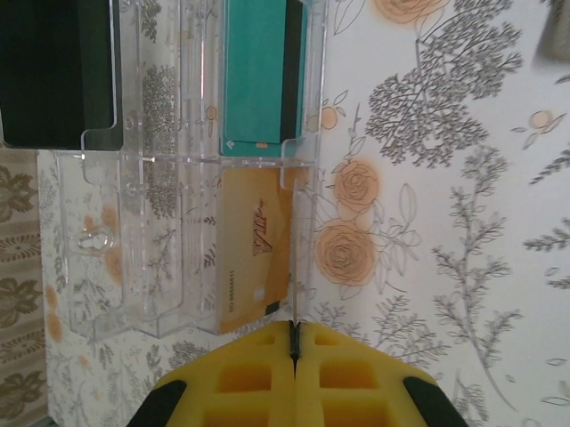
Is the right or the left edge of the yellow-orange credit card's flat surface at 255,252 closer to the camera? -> left
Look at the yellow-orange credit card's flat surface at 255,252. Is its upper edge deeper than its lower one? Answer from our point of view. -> no
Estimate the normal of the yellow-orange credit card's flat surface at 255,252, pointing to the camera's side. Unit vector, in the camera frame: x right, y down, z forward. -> [0.72, 0.16, -0.67]
